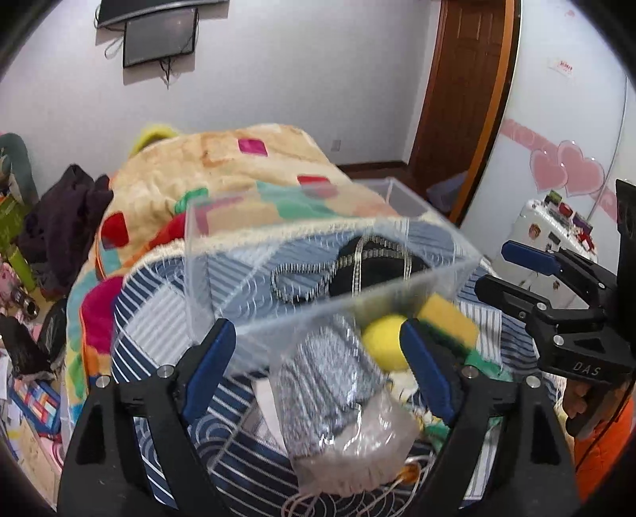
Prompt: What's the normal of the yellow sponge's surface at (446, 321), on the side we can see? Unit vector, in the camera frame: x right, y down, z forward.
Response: [-0.05, -0.37, -0.93]

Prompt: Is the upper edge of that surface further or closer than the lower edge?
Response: Further

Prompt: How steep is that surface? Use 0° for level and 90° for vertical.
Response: 27°

